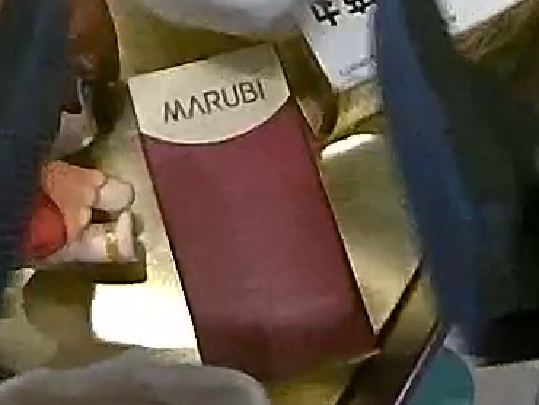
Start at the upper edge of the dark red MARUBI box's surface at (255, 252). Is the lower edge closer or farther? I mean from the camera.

Closer

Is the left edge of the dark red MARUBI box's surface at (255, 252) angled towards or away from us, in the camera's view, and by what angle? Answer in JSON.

{"direction": "towards", "degrees": 3}

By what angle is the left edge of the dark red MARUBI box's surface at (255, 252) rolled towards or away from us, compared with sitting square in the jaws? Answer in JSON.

{"direction": "none", "degrees": 0}

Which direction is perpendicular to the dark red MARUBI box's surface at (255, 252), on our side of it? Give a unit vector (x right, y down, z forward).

[0.06, -0.22, -0.97]

